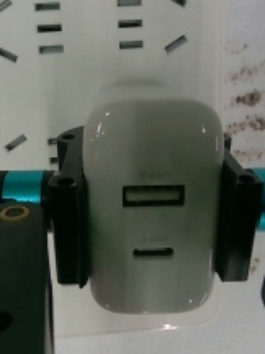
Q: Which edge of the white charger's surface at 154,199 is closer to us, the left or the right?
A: left
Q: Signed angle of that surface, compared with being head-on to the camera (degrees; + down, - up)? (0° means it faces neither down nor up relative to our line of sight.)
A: 19
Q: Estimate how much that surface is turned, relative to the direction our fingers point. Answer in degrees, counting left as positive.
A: -1
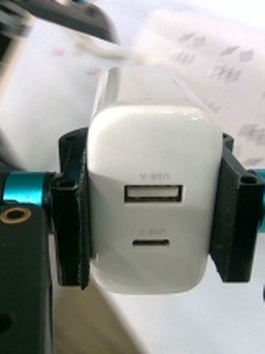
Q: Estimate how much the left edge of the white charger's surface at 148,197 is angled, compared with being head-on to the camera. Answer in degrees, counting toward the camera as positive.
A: 6
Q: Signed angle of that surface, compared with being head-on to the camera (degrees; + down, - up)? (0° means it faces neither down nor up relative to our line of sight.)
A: 27
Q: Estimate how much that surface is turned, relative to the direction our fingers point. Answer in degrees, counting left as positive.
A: 1
